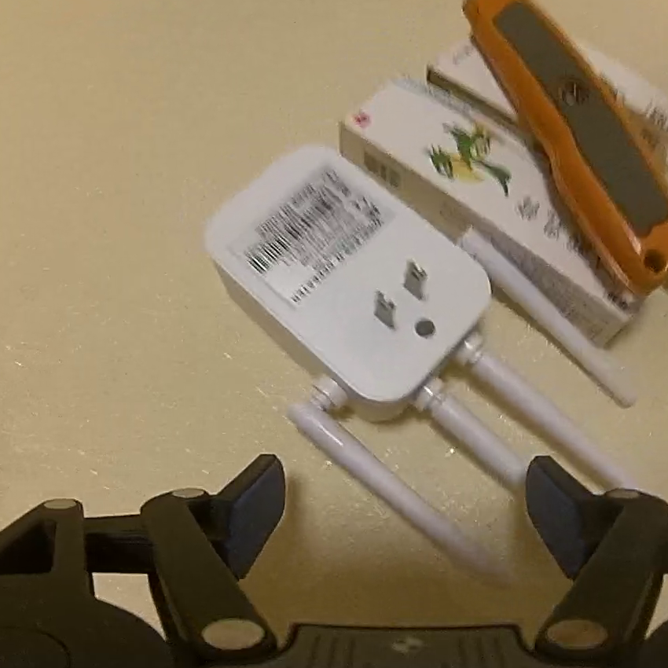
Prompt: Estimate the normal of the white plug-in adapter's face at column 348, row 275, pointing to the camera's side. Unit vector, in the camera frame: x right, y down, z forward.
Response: (-0.02, -0.35, -0.94)

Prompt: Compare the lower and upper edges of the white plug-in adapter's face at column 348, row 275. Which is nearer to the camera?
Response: Lower.

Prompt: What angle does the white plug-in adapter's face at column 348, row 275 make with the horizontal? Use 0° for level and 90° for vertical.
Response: 2°.

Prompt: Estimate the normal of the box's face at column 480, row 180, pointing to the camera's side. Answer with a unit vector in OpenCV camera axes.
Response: (-0.10, -0.29, -0.95)

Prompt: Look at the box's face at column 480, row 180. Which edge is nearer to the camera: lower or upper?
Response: Lower.

